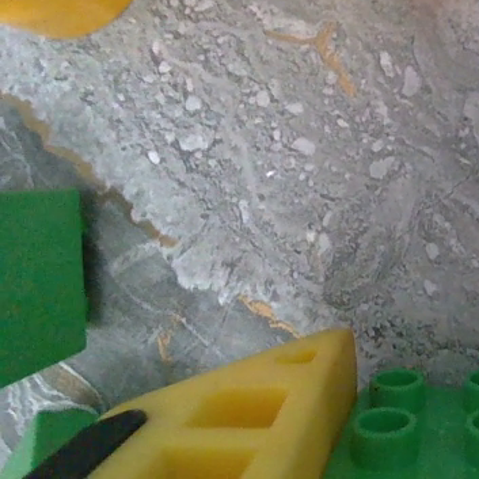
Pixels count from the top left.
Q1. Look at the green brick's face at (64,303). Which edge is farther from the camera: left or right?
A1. The right edge.

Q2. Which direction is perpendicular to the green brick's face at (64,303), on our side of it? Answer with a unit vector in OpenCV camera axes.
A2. x=0.87, y=-0.04, z=-0.49

